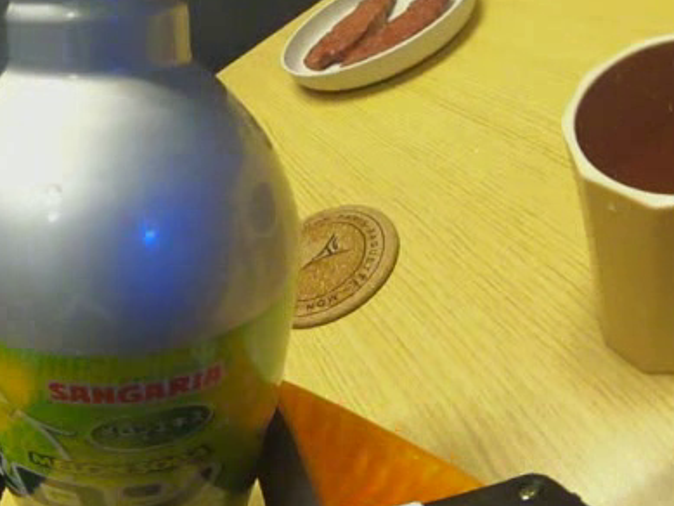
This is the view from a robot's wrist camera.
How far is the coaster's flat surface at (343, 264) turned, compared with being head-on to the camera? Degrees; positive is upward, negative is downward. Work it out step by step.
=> Normal (right, down, forward): x=-0.40, y=-0.61, z=-0.68
Result: 41
